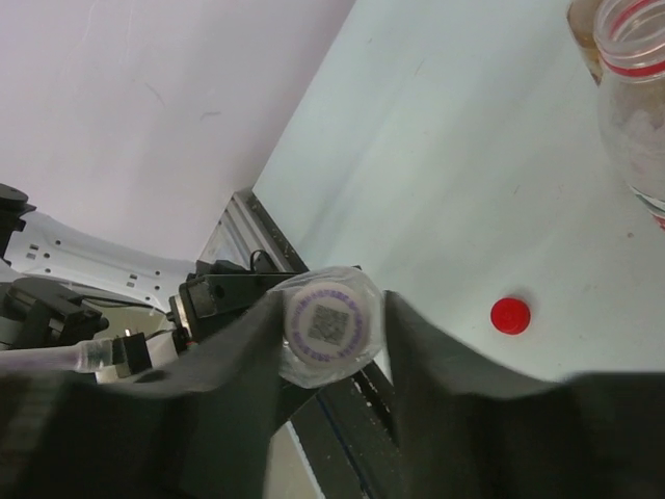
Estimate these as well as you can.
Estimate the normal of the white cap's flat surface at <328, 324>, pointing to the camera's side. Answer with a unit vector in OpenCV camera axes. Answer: (-0.15, -0.01, -0.99)
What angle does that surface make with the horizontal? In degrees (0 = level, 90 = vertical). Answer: 42°.
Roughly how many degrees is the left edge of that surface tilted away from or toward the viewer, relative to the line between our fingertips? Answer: 8° away.
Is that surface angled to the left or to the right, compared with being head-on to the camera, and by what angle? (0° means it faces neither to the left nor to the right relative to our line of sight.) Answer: 10° left.
